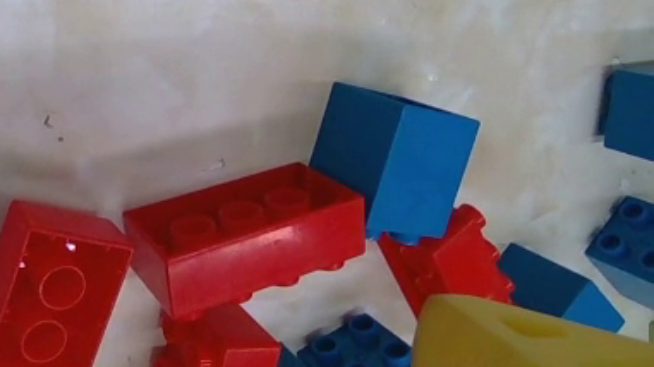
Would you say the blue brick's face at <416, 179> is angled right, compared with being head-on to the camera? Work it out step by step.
Normal (right, down, forward): [0.57, 0.32, -0.76]
Result: yep
